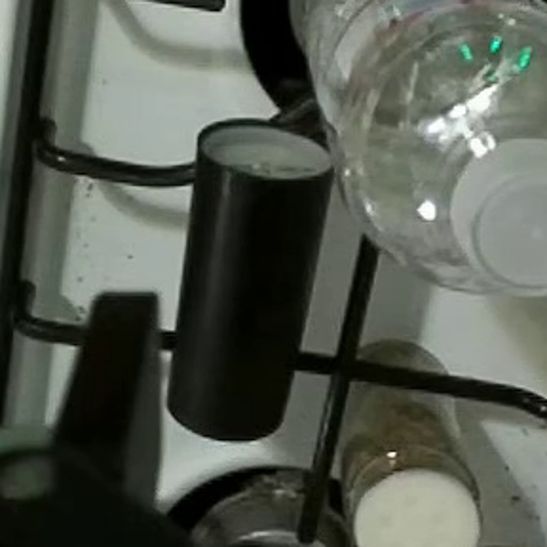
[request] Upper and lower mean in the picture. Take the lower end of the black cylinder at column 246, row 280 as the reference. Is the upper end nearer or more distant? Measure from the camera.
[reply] Nearer
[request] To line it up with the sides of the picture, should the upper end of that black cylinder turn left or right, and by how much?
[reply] Turn it 7 deg left
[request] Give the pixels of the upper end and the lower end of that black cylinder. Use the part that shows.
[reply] column 267, row 122 and column 225, row 440
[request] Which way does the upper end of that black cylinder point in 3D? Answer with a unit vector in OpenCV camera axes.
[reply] (0.12, -0.87, -0.48)
